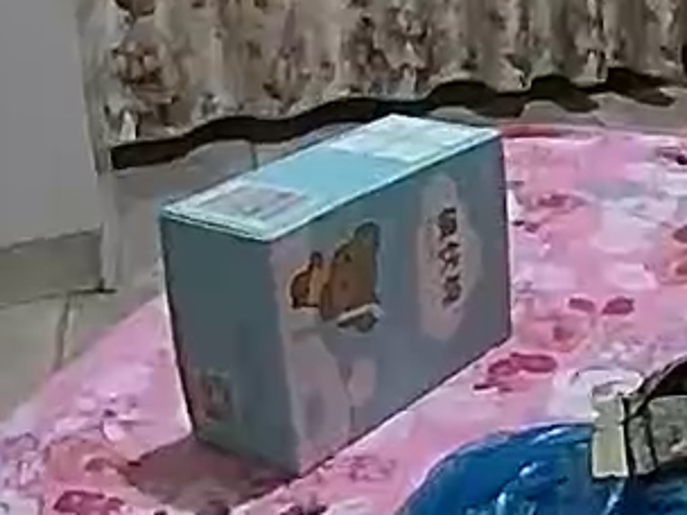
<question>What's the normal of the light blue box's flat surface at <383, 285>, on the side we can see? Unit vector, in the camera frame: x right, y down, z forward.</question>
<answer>[0.74, 0.16, -0.65]</answer>
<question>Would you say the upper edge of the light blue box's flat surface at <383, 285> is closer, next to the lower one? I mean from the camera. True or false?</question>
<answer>true</answer>
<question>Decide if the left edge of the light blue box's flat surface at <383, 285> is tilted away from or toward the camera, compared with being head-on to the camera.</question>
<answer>toward</answer>
